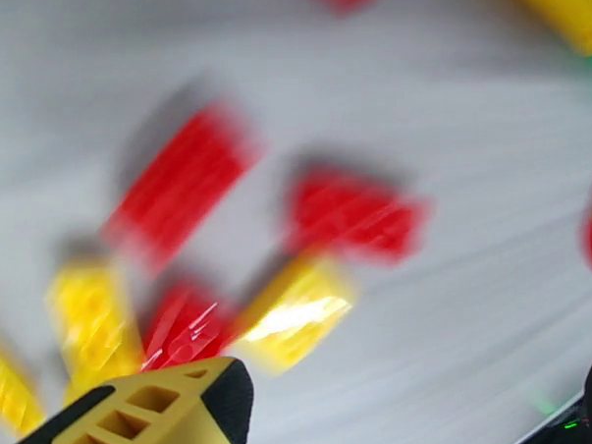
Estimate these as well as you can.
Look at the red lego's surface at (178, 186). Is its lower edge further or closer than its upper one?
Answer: Further.
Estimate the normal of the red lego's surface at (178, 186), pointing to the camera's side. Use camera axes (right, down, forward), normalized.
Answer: [0.36, 0.25, -0.90]
